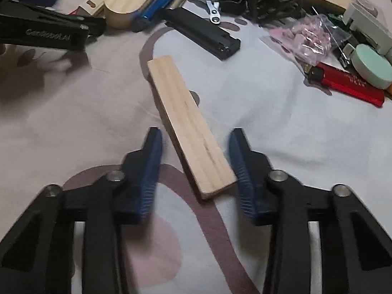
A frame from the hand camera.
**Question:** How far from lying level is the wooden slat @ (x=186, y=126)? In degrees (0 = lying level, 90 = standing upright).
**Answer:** 3 degrees.

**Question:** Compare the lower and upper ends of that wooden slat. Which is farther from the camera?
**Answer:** Upper.

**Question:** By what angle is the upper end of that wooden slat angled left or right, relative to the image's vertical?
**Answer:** Left by 26 degrees.

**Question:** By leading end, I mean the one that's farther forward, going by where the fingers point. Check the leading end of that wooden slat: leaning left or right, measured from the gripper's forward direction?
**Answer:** Left.

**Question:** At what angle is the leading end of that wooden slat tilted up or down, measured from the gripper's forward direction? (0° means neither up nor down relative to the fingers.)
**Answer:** Up by 34 degrees.

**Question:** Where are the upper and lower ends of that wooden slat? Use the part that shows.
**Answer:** (x=154, y=58) and (x=221, y=194)

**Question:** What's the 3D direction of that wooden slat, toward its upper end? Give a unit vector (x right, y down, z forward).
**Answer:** x=-0.41, y=-0.84, z=0.36

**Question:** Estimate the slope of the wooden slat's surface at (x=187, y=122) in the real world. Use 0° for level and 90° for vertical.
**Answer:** 3 degrees.

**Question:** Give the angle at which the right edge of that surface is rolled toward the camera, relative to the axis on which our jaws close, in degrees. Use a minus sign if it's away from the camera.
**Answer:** -1

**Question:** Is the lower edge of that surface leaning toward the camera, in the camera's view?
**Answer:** Yes.

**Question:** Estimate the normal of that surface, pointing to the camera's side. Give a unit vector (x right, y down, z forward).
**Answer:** x=0.02, y=-0.41, z=-0.91

